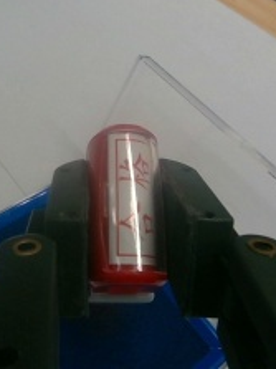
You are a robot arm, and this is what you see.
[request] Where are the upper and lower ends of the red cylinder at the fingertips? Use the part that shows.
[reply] column 125, row 125 and column 127, row 294
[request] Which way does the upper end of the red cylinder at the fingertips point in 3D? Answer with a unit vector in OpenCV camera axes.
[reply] (-0.02, -0.94, 0.35)
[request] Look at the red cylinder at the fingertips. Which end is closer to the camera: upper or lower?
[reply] the lower end
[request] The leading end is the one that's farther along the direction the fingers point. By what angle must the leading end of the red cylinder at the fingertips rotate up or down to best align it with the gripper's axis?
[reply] turn it 50° down
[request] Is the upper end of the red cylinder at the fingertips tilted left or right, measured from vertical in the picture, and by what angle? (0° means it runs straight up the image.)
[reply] 1° left
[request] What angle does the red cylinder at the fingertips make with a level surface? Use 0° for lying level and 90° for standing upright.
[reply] 12°
